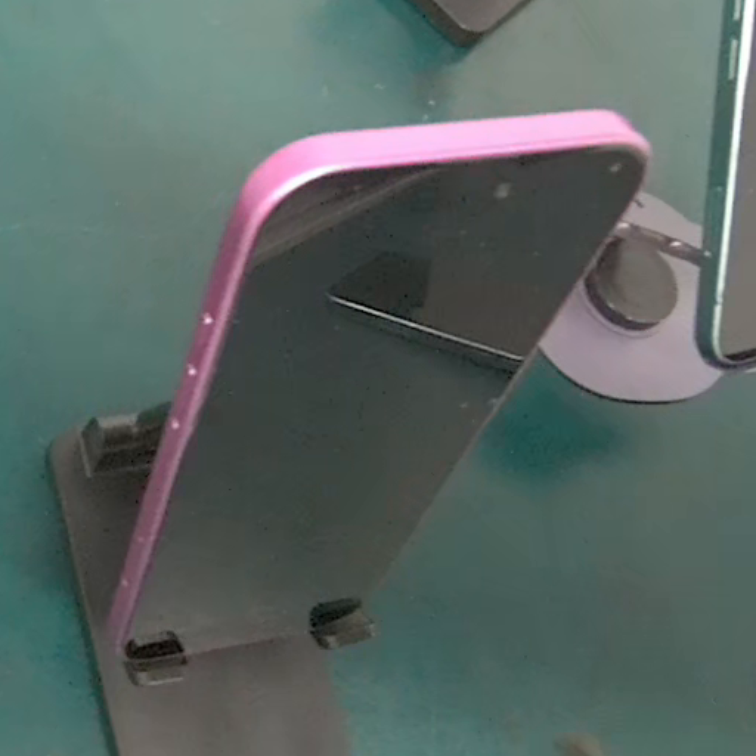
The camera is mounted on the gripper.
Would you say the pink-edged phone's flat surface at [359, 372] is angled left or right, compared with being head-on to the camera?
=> Right
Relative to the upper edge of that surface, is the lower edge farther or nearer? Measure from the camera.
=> Farther
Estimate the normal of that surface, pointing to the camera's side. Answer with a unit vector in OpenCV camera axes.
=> (0.42, 0.75, -0.52)
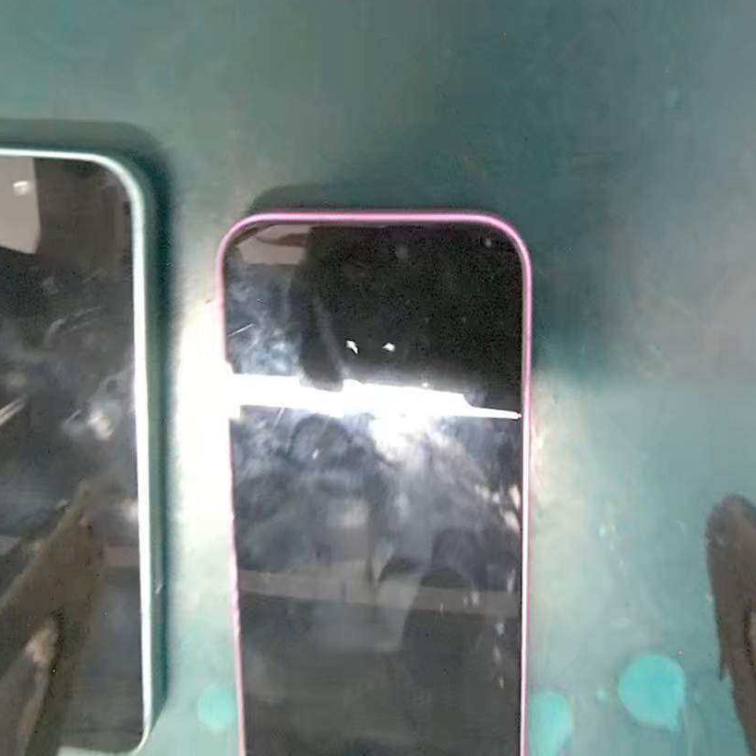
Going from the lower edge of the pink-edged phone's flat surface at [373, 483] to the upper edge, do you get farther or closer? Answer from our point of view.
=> Closer
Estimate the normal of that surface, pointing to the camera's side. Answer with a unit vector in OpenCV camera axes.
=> (-0.14, 0.42, -0.89)
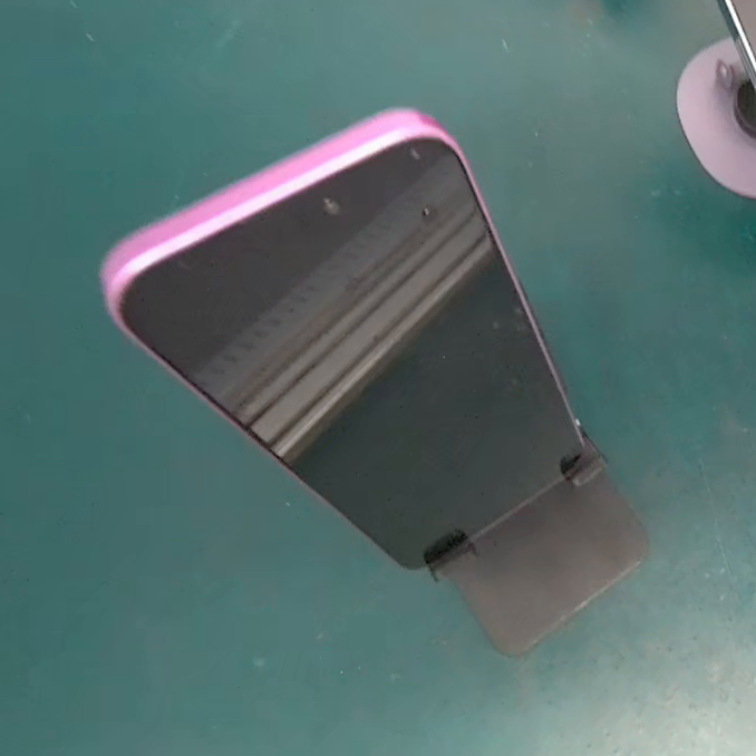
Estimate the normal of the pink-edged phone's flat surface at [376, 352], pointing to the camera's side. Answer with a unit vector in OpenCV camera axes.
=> (0.36, 0.67, -0.65)
